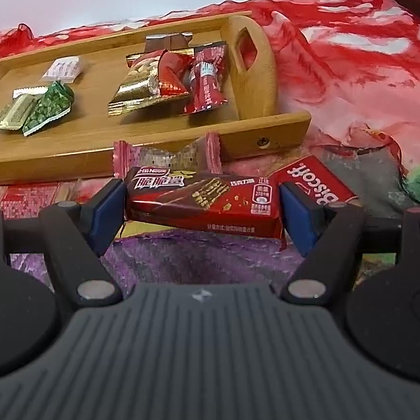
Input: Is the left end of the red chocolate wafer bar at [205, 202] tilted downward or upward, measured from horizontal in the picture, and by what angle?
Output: Upward by 7 degrees
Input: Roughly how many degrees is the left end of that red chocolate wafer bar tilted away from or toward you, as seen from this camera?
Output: Away from me by 6 degrees
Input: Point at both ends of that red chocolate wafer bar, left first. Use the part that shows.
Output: [123, 191] and [287, 210]
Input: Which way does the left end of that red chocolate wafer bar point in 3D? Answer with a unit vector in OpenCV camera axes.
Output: [-0.99, -0.12, 0.09]
